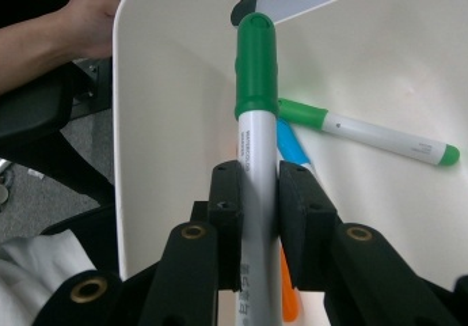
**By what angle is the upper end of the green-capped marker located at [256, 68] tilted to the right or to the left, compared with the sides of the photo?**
Right by 2 degrees

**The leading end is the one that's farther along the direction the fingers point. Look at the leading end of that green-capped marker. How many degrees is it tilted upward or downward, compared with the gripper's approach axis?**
Up by 57 degrees

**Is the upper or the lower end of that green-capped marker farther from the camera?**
Upper

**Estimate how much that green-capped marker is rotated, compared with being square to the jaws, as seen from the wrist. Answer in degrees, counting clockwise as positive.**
4

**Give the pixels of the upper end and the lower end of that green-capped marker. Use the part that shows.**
[258, 12] and [255, 119]

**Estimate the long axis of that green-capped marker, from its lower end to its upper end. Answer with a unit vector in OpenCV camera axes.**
[0.05, -0.96, 0.27]

